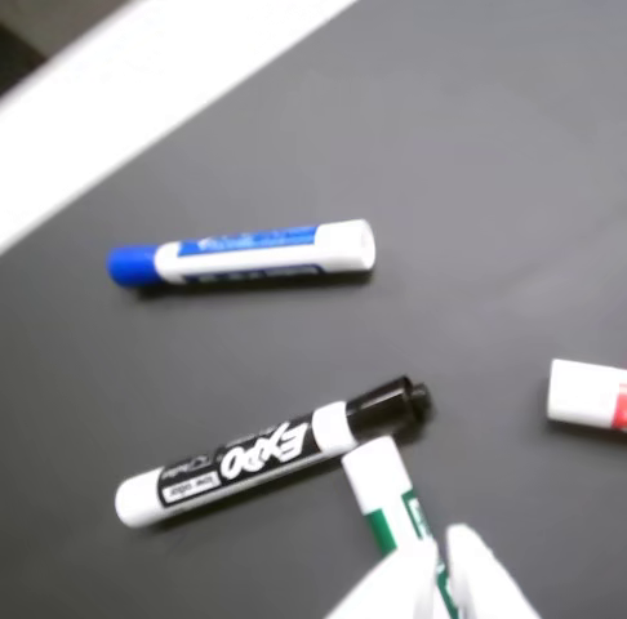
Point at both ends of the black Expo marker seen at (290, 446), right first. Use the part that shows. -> (429, 393) and (116, 511)
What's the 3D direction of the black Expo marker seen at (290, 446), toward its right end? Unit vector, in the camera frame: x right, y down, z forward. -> x=0.86, y=-0.38, z=-0.34
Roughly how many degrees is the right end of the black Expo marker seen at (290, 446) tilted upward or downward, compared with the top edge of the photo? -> Upward by 21 degrees.
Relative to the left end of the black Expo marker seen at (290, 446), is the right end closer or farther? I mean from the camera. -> Closer.
